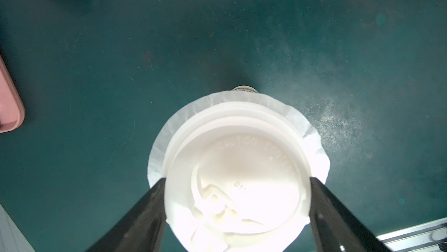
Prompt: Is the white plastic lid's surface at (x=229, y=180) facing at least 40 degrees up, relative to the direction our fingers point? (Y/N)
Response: N

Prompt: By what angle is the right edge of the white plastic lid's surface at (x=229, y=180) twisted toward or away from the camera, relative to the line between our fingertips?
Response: 3 degrees toward

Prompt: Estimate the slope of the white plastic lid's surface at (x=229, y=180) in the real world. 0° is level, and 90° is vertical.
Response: 13 degrees

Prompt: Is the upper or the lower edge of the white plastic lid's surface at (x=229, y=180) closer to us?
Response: upper

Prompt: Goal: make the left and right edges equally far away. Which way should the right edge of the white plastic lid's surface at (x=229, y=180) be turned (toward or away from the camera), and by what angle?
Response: turn it 6 degrees away from the camera

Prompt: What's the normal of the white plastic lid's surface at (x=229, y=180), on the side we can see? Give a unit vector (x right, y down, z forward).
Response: [-0.14, 0.16, -0.98]

